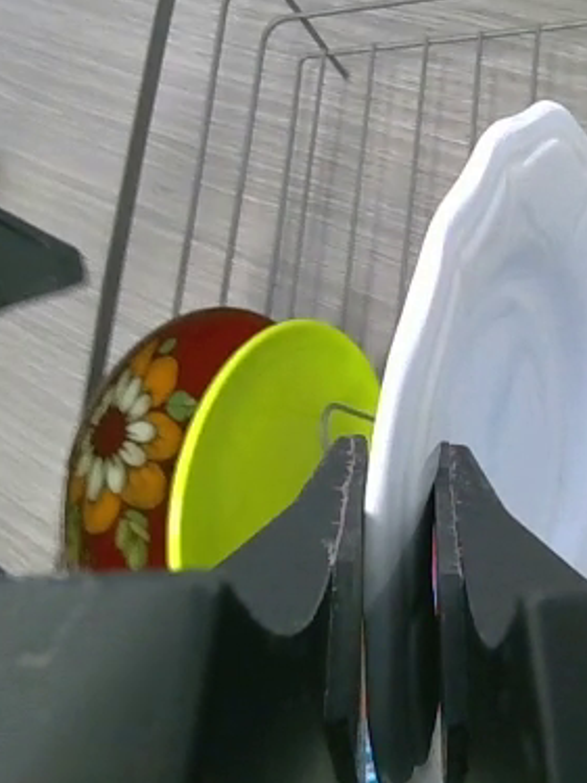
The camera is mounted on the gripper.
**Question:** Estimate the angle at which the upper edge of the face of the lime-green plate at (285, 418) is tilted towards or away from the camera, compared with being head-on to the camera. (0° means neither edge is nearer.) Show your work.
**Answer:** Normal (right, down, forward): x=0.78, y=0.04, z=-0.63
Result: 5° towards

